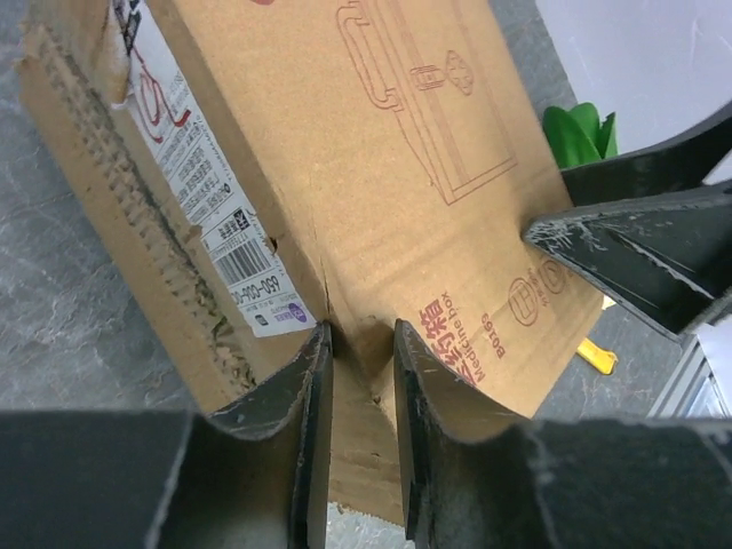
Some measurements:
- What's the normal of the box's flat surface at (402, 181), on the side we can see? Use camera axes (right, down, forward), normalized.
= (0.62, -0.18, -0.77)
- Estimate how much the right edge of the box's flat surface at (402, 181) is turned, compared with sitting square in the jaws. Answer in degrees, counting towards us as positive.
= -39
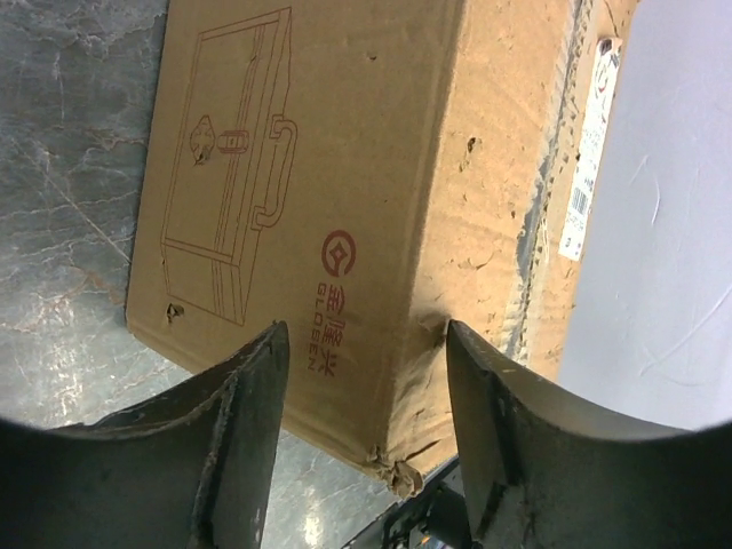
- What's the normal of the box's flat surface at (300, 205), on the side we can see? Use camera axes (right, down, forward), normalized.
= (-0.63, -0.05, -0.77)
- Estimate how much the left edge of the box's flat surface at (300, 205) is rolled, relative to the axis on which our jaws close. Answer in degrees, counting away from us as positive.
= 38
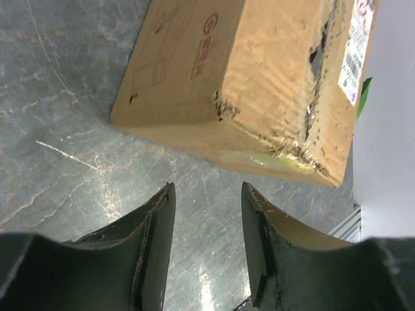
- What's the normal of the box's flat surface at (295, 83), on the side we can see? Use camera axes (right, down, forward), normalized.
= (0.64, 0.06, -0.77)
